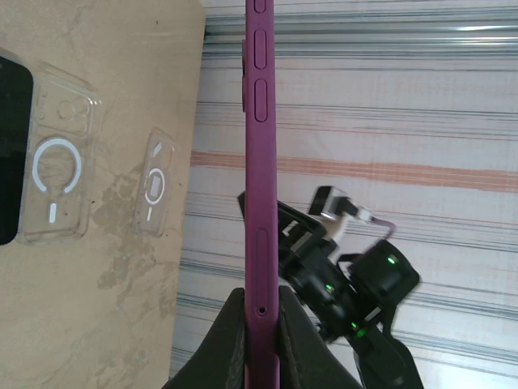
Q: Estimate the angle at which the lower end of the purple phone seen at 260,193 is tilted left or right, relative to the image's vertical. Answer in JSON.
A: {"direction": "right", "degrees": 1}
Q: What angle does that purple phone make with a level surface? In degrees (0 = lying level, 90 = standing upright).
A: 8 deg
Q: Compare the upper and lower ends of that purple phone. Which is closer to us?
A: Lower
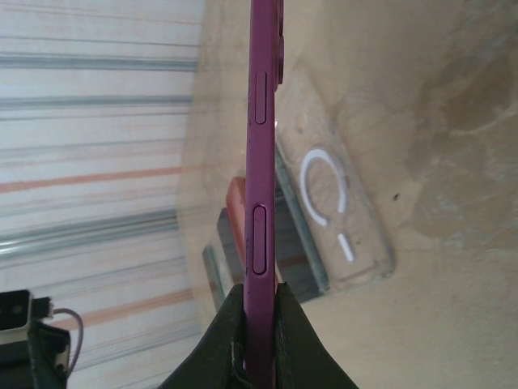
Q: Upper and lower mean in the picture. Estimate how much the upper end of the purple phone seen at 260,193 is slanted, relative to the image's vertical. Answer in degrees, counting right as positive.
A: 1
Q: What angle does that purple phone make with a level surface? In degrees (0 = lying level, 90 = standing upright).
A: 14 deg
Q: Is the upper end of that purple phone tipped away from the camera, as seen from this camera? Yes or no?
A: Yes
